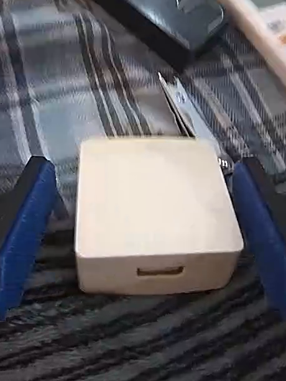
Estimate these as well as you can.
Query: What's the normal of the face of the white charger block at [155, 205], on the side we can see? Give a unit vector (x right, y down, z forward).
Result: [0.05, -0.65, -0.76]
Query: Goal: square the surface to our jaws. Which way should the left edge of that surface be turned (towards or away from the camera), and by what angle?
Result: turn it away from the camera by 2 degrees
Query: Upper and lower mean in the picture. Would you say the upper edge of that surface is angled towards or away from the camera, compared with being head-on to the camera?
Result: away from the camera
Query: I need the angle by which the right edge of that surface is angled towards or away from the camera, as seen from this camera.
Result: away from the camera by 5 degrees
